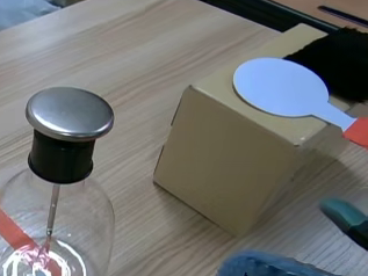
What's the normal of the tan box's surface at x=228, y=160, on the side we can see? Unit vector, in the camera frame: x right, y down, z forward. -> x=-0.55, y=0.35, z=-0.76
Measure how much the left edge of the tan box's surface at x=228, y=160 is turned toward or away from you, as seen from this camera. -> away from me by 32 deg
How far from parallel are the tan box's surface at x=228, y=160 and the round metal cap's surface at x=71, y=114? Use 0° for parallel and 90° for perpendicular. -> 90 deg
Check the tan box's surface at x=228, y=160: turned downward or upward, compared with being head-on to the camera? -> downward
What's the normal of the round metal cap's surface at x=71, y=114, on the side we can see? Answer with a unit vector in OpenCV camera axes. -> x=0.30, y=-0.77, z=-0.56
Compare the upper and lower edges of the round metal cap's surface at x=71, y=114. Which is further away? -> the upper edge
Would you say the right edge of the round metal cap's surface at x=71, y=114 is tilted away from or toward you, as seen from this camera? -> away from me
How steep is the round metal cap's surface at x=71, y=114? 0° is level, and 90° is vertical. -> 3 deg
